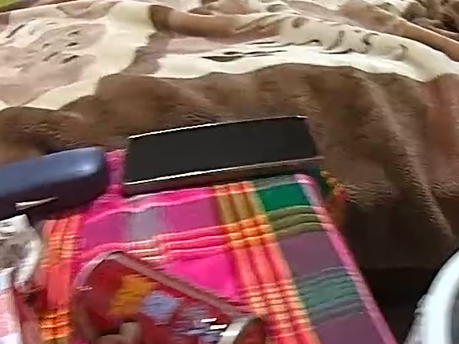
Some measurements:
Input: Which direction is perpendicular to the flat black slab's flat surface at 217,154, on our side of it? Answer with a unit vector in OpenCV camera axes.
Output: (-0.06, -0.82, -0.57)
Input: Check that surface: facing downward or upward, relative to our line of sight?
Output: Up
